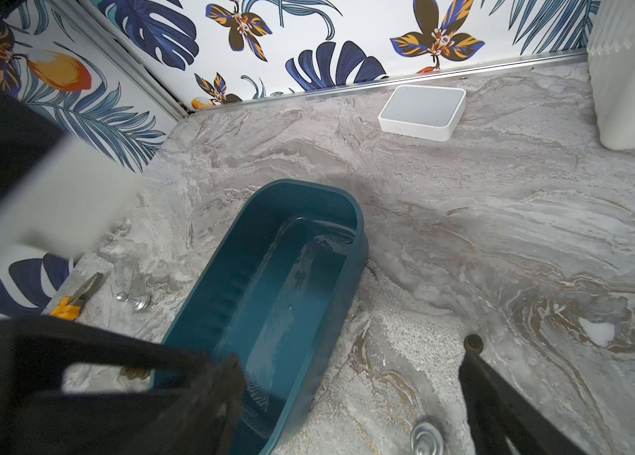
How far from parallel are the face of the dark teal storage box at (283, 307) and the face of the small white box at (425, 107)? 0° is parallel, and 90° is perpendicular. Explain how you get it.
Normal (right, down, forward): x=-0.43, y=-0.48, z=-0.76
Other normal: x=-0.44, y=-0.48, z=-0.76
Result: 0°
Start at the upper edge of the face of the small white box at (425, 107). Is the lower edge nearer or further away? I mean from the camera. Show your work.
Normal (right, down, forward): x=-0.44, y=-0.48, z=-0.76
Result: nearer
